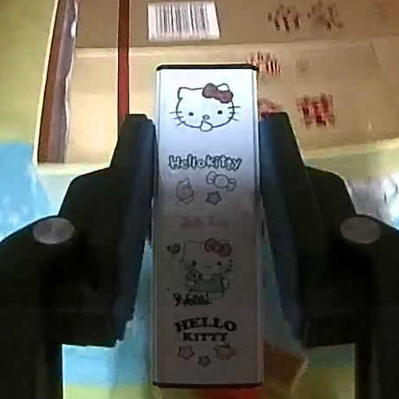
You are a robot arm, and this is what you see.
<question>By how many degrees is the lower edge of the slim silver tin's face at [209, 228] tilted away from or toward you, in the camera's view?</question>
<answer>Toward me by 5 degrees</answer>
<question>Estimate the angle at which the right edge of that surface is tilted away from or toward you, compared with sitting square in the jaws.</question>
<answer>Away from me by 4 degrees</answer>
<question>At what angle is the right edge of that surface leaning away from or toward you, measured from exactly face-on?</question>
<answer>Away from me by 5 degrees</answer>
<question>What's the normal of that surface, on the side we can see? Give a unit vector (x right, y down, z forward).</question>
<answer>(0.06, -0.15, -0.99)</answer>
